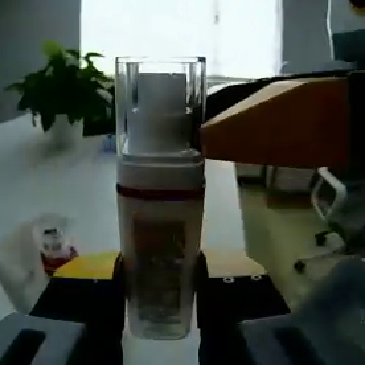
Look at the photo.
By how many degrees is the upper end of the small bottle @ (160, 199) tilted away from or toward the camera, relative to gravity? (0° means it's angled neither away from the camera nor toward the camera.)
7° away from the camera
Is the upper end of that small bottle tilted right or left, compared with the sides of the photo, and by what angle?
0°
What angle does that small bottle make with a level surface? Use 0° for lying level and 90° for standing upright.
83°
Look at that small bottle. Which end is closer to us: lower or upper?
The upper end
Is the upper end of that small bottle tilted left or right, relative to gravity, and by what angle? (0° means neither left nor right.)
1° left
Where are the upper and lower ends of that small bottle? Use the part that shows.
(159, 57) and (159, 339)
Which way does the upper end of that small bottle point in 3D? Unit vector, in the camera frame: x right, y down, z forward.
(0.02, -0.95, -0.31)
